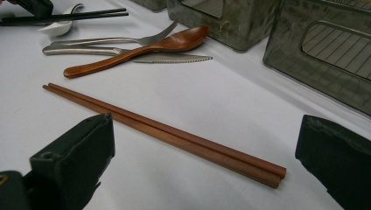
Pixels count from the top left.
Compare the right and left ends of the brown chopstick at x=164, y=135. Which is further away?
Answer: Left.
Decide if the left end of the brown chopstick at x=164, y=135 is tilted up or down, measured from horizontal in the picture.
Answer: Up.
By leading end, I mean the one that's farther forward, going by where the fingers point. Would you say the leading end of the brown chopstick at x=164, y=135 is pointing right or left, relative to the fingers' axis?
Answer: Left.
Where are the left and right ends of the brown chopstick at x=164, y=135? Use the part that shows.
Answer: x=44, y=84 and x=279, y=183
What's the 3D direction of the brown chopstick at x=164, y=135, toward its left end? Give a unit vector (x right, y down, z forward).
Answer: x=-0.89, y=-0.30, z=0.35
